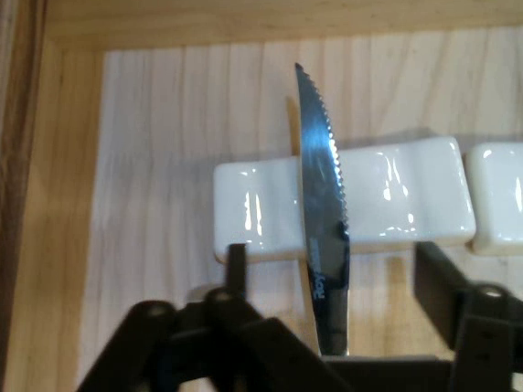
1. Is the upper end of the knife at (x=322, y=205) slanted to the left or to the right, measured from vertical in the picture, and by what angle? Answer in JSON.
{"direction": "left", "degrees": 6}
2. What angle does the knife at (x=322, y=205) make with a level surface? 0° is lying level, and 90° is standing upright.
8°
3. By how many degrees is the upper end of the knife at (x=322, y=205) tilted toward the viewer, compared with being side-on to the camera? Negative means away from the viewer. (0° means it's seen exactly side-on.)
-2
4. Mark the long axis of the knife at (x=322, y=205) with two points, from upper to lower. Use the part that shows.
(x=308, y=62) and (x=337, y=355)
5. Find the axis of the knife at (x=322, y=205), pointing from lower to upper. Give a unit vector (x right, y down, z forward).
[-0.09, -0.99, 0.06]
